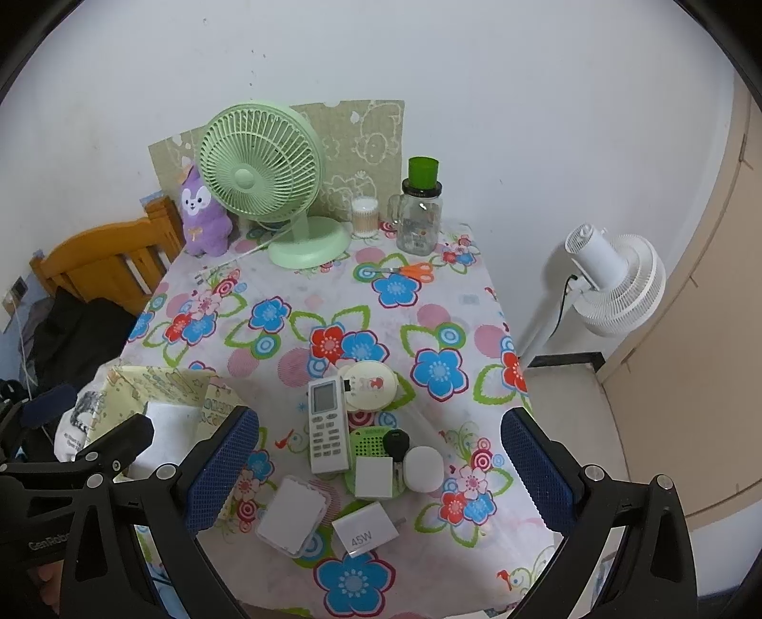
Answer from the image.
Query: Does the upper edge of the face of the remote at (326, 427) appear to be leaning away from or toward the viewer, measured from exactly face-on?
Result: Away
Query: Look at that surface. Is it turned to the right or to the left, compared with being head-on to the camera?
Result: Left
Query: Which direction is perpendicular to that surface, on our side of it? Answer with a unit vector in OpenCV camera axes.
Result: (-0.26, -0.63, -0.74)
